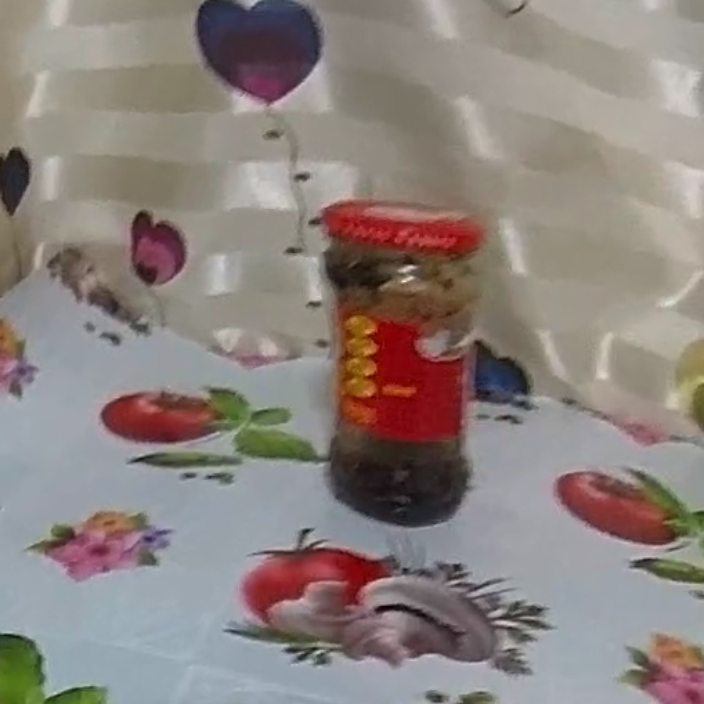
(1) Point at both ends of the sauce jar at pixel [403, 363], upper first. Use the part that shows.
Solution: [395, 202] and [400, 524]
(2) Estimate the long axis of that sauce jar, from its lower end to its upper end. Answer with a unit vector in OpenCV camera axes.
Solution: [0.00, -0.95, -0.32]
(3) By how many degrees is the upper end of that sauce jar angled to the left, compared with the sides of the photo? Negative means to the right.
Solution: 1
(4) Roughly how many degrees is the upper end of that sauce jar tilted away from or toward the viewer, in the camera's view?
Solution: toward by 20°
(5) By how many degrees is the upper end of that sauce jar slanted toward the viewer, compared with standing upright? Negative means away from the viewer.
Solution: 0
